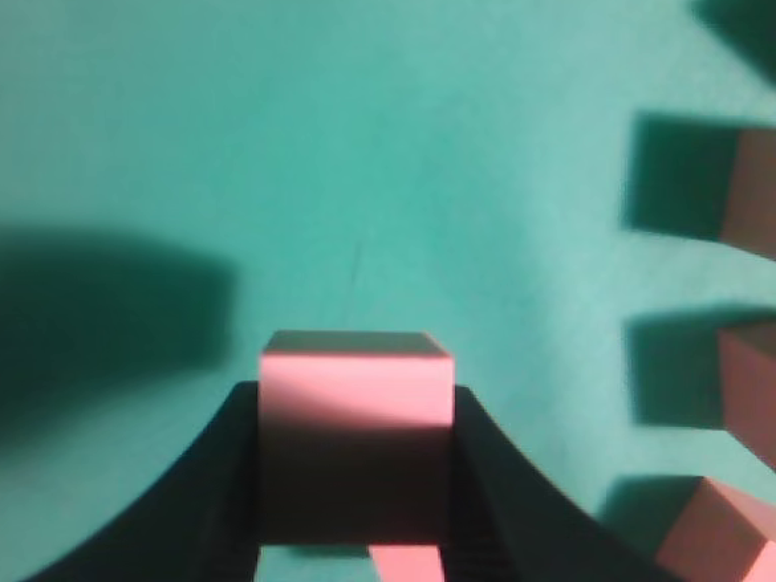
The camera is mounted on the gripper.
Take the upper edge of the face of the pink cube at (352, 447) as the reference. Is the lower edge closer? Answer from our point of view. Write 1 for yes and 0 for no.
0
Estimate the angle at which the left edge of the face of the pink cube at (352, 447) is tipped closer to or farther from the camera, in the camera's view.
closer to the camera by 3°
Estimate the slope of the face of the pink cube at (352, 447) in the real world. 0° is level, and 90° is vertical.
9°
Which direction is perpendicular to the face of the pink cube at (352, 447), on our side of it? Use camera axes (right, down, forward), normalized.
(0.10, 0.09, -0.99)
